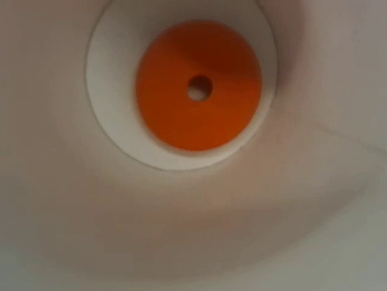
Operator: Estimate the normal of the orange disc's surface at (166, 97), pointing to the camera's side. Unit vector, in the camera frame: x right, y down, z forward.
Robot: (0.00, 0.12, -0.99)
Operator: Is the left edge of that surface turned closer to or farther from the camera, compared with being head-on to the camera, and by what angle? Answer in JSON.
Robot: {"direction": "farther", "degrees": 3}
